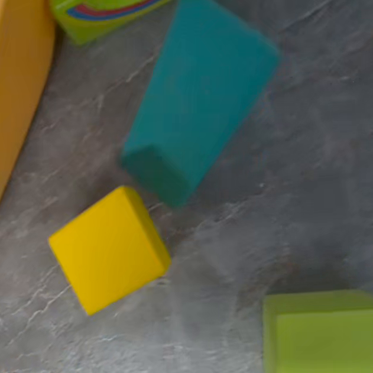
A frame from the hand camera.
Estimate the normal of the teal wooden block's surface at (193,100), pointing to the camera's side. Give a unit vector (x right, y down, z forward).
[-0.43, 0.53, -0.73]

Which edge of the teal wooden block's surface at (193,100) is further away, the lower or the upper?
the lower edge

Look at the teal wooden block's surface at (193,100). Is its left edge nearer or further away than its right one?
further away

